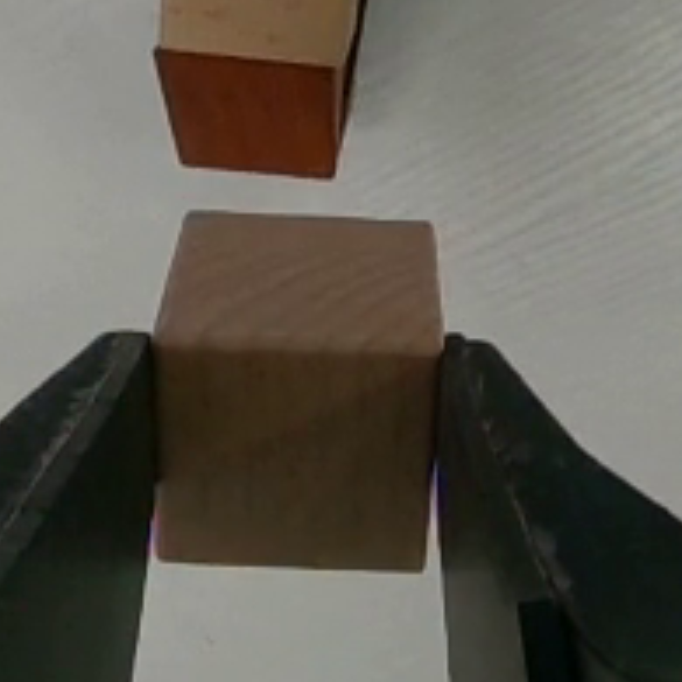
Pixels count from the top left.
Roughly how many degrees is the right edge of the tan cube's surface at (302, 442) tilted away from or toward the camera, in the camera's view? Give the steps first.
Normal (right, down, forward): x=0.00, y=0.47, z=-0.88
Result: 2 deg toward.
